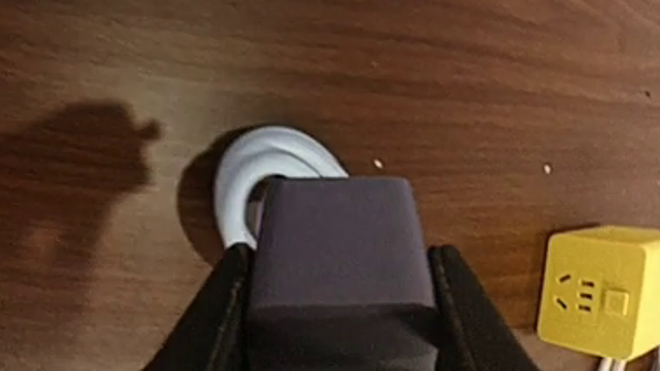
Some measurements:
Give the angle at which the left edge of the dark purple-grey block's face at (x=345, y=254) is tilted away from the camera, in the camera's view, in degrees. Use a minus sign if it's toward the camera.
0
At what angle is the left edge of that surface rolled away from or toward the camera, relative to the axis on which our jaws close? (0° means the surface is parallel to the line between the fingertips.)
0 deg.
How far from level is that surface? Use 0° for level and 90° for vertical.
70 deg.
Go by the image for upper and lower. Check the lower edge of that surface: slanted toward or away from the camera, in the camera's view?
Toward.
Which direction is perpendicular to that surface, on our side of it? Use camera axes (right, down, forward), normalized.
(-0.01, -0.83, -0.55)
